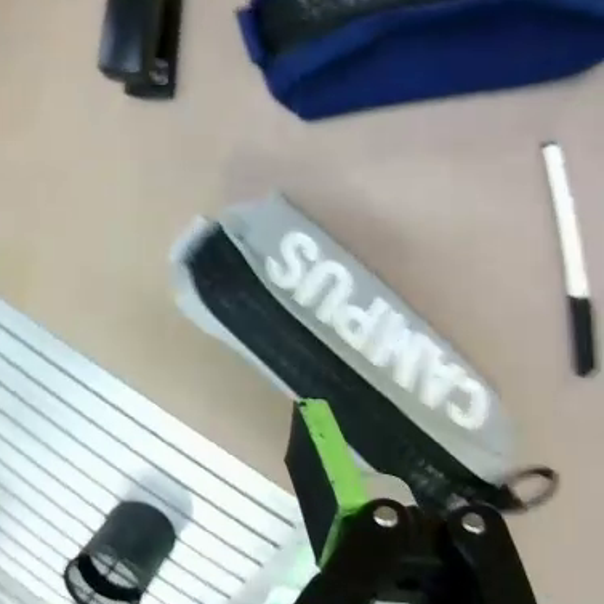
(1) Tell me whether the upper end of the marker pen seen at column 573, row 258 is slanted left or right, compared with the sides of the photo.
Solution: left
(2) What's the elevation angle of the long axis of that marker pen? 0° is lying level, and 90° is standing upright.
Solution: 1 deg
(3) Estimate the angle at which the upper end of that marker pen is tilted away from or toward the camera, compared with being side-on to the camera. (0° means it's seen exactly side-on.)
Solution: toward by 12 deg
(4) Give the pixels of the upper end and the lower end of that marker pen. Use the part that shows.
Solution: column 548, row 142 and column 586, row 376
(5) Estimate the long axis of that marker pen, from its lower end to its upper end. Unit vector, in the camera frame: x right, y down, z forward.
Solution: [-0.24, -0.96, -0.17]
